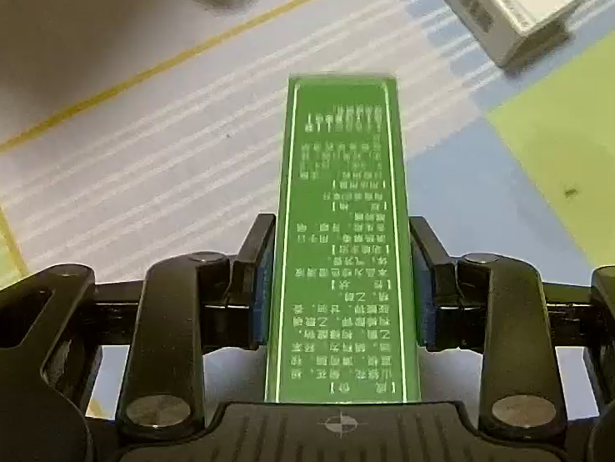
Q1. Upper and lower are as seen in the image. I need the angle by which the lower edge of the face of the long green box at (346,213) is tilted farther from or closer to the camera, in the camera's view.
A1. Closer by 36 deg

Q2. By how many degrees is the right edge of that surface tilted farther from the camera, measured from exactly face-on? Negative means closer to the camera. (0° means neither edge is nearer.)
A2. -1

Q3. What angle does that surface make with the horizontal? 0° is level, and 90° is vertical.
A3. 25 deg

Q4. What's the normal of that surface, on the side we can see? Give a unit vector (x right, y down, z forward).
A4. [-0.06, -0.56, -0.83]

